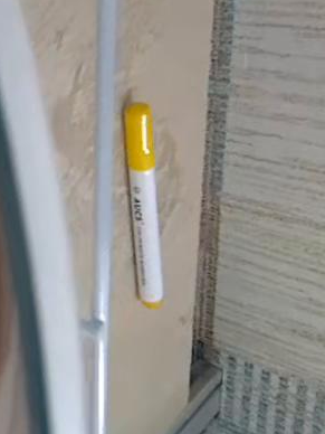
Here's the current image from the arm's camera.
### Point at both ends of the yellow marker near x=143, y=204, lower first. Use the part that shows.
x=150, y=308 and x=136, y=103

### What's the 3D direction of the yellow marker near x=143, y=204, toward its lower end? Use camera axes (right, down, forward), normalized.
(0.04, 0.81, 0.59)

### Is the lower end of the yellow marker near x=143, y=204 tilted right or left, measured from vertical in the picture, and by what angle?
right by 4 deg

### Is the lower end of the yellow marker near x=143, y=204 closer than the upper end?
no

